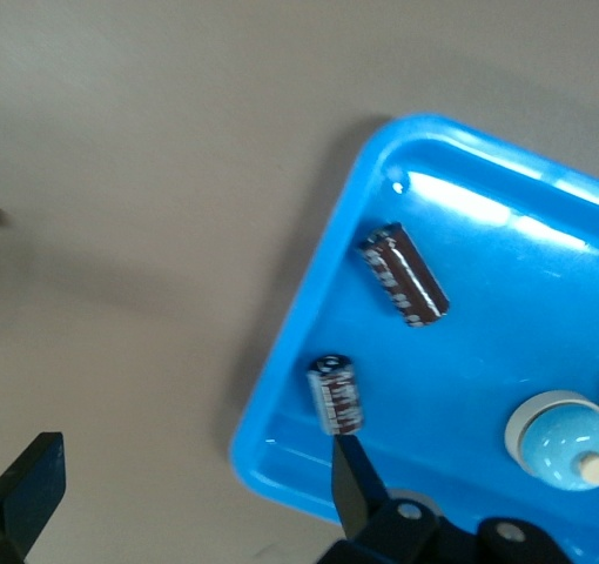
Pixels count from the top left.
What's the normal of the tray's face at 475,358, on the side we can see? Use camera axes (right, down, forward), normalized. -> [0.11, 0.26, -0.96]
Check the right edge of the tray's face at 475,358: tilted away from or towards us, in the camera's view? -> Away.
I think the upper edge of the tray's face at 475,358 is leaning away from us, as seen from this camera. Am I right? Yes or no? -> No.
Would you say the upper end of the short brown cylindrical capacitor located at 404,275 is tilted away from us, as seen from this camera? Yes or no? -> No.
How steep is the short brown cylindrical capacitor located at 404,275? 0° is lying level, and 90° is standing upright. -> 1°.
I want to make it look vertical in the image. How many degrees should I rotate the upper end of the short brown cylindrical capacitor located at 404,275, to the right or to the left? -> Turn it 33° right.
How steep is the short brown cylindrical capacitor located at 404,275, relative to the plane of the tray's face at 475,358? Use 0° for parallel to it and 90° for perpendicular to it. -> 2°.
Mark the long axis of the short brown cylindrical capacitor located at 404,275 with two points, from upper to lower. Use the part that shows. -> 375,230 and 434,321
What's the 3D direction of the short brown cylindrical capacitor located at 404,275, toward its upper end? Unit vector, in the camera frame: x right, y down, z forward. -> [-0.55, -0.80, -0.25]
